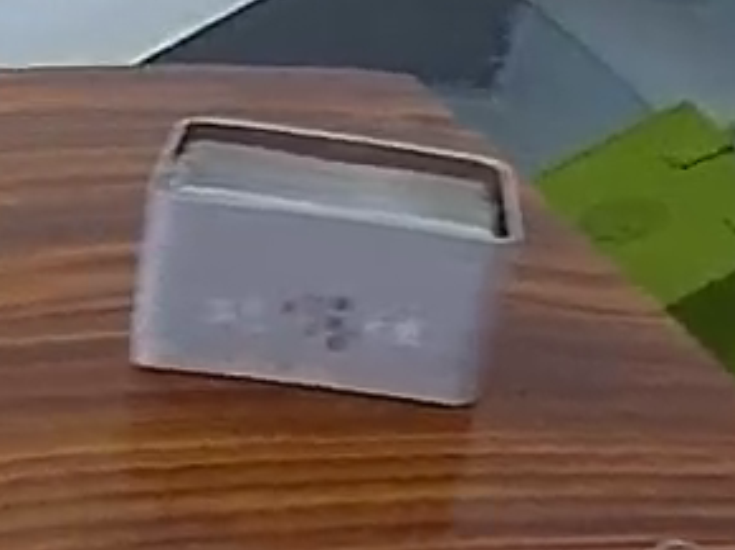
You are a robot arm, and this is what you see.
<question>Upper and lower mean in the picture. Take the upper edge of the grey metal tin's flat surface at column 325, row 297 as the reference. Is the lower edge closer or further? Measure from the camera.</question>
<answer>further</answer>
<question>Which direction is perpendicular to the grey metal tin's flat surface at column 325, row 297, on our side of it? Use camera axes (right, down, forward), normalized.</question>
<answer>[-0.02, 0.38, -0.93]</answer>
